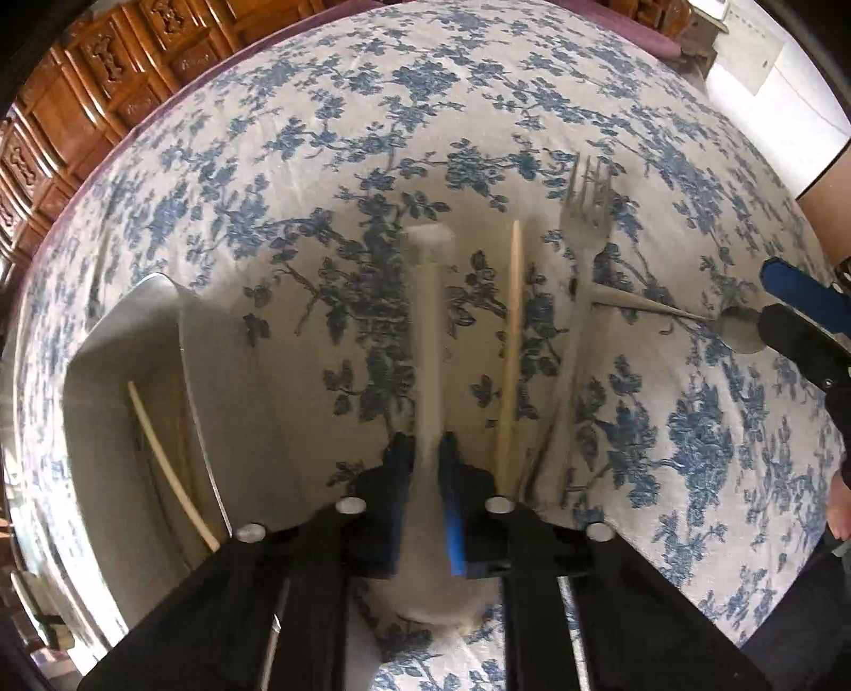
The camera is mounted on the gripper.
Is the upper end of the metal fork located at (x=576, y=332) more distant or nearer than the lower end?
more distant
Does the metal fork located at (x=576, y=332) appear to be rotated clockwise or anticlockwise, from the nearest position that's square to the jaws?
clockwise
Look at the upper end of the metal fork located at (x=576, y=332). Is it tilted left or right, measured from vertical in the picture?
right
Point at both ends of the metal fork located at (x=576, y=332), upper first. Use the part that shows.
(x=587, y=155) and (x=535, y=506)
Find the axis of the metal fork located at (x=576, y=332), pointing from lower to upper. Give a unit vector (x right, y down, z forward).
(0.28, -0.93, 0.22)
